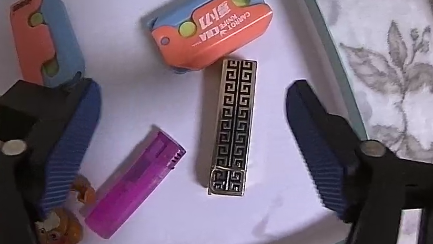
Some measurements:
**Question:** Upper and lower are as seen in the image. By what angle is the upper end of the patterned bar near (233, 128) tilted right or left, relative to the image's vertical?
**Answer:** 5 deg right

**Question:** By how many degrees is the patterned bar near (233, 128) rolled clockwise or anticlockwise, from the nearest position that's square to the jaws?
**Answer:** 8 deg clockwise

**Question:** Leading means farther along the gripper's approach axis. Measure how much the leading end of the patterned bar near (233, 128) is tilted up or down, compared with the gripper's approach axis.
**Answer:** 53 deg up

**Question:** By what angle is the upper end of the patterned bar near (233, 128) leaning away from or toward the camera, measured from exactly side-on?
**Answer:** 0 deg

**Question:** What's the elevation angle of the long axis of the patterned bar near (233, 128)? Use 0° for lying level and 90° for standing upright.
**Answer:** 1 deg

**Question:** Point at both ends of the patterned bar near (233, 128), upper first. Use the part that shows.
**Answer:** (239, 59) and (226, 195)

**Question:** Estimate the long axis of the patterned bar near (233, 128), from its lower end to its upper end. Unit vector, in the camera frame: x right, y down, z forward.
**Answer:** [0.09, -1.00, 0.01]

